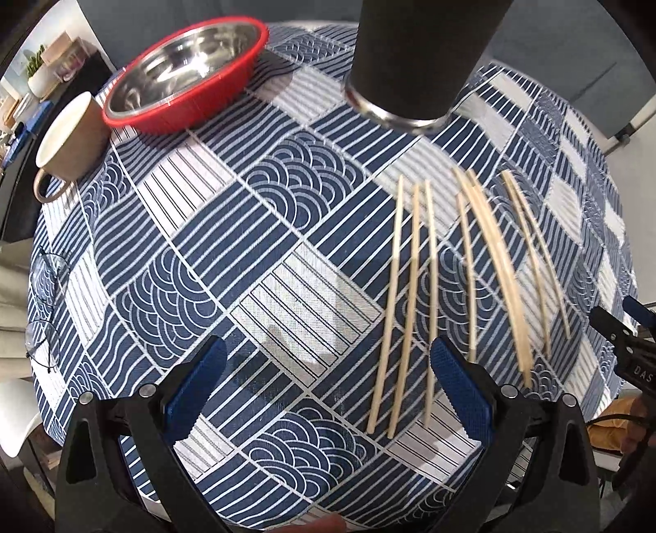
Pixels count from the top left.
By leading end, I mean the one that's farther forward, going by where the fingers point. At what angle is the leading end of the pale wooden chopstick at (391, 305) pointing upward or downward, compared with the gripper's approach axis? 63° up
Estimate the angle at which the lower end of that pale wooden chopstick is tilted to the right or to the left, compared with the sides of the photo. 7° left
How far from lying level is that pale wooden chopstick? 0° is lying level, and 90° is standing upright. 0°
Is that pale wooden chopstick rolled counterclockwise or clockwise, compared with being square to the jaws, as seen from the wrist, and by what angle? 9° CW
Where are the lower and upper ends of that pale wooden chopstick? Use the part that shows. (369, 434) and (399, 175)
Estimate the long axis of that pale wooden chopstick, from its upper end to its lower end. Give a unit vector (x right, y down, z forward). (-0.14, 0.97, -0.21)
